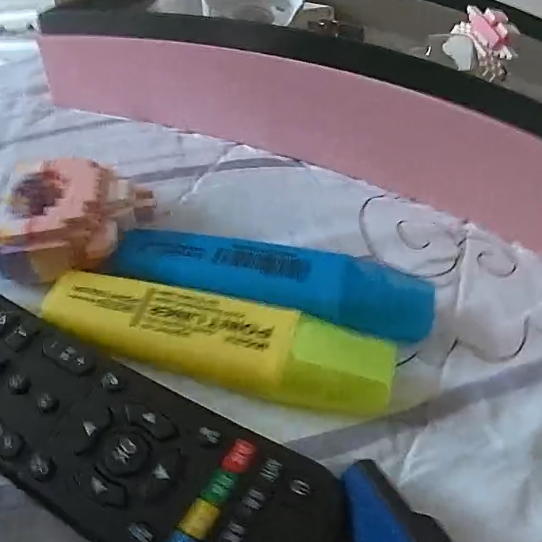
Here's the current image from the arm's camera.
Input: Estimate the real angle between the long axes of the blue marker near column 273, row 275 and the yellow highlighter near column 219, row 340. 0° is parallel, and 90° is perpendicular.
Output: 2°
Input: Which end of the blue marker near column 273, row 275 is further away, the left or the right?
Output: the left end
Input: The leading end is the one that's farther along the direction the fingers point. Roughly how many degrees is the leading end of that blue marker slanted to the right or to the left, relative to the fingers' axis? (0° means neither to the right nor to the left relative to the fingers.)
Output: to the left by 65°
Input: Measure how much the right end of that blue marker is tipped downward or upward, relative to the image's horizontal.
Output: downward by 12°
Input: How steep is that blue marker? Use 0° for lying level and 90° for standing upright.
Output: 3°
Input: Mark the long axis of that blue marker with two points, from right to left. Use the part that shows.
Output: column 435, row 313 and column 109, row 244
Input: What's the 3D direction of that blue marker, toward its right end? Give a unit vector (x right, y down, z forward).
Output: (0.96, 0.20, -0.18)
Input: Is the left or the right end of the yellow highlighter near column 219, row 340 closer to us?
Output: the right end
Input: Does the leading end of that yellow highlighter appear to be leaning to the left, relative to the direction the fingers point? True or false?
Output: true
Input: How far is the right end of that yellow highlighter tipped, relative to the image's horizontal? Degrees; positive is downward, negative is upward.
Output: 15
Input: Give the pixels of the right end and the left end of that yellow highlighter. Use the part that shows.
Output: column 392, row 386 and column 45, row 294
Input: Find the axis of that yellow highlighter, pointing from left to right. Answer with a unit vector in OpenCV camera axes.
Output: (0.97, 0.22, -0.14)
